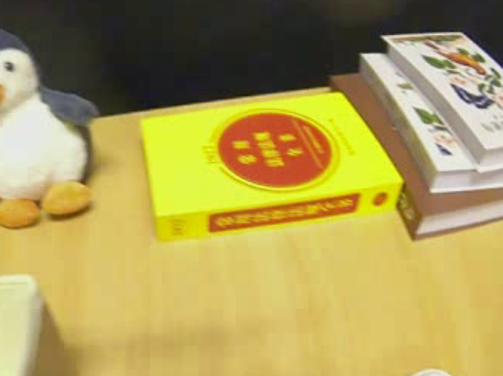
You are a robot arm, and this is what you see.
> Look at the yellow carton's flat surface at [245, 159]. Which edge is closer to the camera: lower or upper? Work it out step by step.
Normal (right, down, forward): (0.05, -0.73, -0.68)
Result: the lower edge
